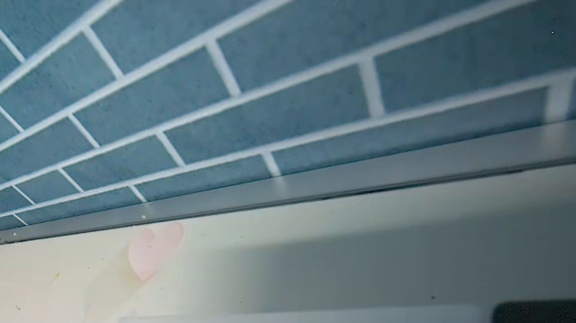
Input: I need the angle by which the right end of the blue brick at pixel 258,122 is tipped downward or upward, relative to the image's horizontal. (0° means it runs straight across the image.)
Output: up by 18°
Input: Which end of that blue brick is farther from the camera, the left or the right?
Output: left
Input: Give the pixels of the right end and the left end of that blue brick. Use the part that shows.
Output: 368,87 and 169,151
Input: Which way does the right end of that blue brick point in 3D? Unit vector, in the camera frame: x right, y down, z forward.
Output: (0.91, -0.11, -0.39)
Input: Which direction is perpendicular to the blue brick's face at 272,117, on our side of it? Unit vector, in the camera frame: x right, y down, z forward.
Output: (-0.18, 0.76, -0.63)
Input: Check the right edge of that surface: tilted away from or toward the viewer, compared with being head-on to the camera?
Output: toward
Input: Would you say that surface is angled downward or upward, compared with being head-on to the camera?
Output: down
